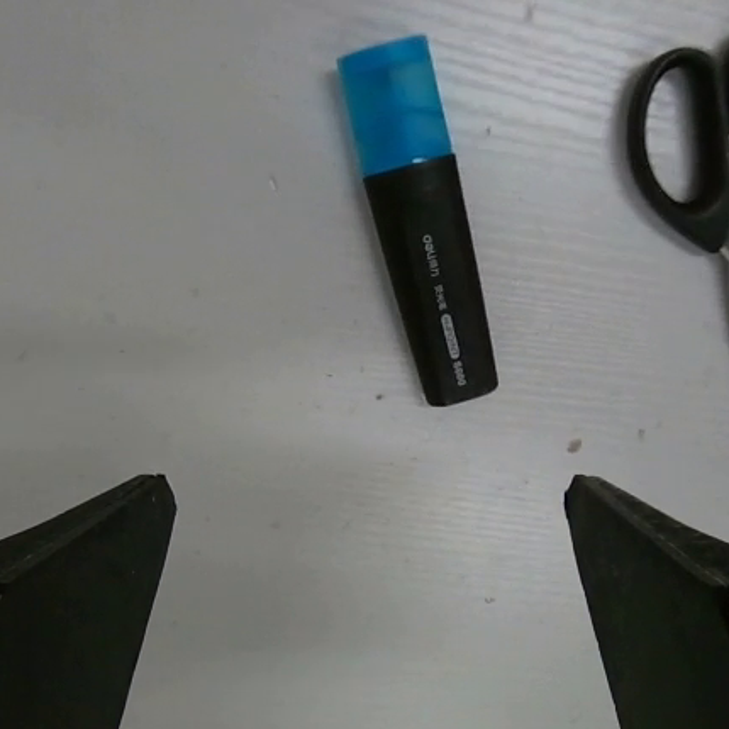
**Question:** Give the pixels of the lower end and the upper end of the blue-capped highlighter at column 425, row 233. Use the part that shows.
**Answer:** column 464, row 401 and column 380, row 45

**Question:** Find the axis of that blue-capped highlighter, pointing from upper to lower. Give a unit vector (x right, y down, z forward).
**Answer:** x=0.26, y=0.93, z=0.26

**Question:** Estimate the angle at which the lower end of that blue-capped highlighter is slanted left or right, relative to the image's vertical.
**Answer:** 13° right

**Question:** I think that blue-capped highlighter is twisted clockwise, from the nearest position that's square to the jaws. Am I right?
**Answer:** no

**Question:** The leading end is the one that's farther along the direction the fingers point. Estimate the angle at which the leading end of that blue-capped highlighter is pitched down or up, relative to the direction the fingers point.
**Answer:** 60° up

